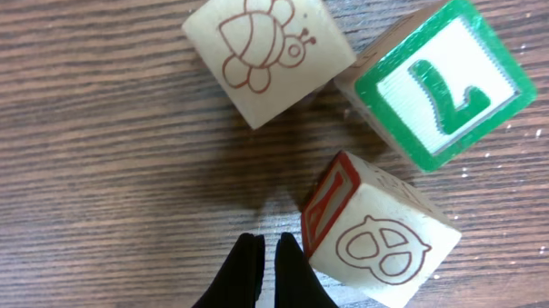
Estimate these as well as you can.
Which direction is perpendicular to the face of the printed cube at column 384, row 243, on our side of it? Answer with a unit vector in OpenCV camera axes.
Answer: (-0.06, 0.26, -0.96)
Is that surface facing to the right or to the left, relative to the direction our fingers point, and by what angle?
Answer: 7° left.
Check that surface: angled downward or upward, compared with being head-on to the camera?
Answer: Down.
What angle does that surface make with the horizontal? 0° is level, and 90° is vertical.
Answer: 2°.
